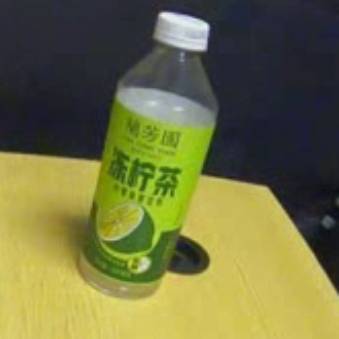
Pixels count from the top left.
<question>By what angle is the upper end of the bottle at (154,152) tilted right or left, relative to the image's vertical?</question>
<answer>16° right</answer>
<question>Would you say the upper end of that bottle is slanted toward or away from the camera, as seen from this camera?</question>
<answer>toward the camera</answer>
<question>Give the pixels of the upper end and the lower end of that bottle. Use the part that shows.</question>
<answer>(188,15) and (110,291)</answer>
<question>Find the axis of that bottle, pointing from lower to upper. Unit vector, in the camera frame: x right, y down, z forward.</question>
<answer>(0.28, -0.92, -0.28)</answer>
